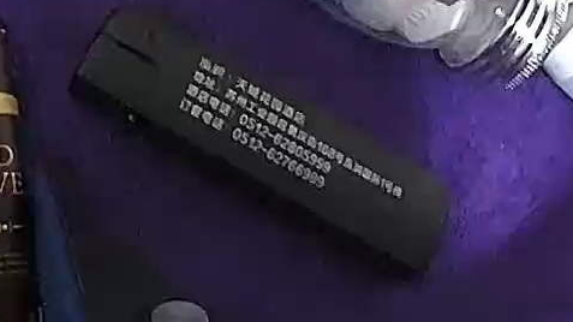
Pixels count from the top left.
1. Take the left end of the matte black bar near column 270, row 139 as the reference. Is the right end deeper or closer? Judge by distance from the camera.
deeper
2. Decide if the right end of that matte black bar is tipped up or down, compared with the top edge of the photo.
down
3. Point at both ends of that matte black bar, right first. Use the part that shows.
column 445, row 237 and column 93, row 40
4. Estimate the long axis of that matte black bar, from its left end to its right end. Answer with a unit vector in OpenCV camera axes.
[0.84, 0.46, 0.30]
